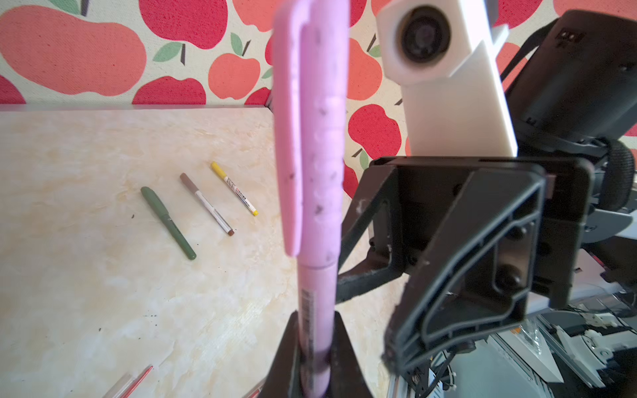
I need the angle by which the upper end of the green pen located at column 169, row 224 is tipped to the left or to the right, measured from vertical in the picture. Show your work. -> Ends: upper column 143, row 186; lower column 193, row 259
Result: left by 35 degrees
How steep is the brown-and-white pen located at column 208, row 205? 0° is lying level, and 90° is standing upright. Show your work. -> Ends: lower column 233, row 234; upper column 181, row 174
Axis, upper to lower (right, down, forward): x=0.70, y=0.72, z=-0.05
Up: x=0.56, y=-0.62, z=-0.55
Result: 2 degrees
